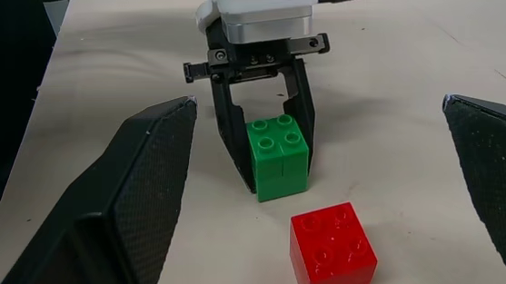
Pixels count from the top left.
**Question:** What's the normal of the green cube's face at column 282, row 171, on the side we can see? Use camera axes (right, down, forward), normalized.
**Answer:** (0.20, 0.74, -0.64)

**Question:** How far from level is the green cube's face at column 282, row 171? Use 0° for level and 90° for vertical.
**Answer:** 87°

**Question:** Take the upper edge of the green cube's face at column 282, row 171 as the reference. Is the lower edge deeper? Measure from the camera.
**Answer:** Yes

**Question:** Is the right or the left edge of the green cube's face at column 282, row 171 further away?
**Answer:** Right

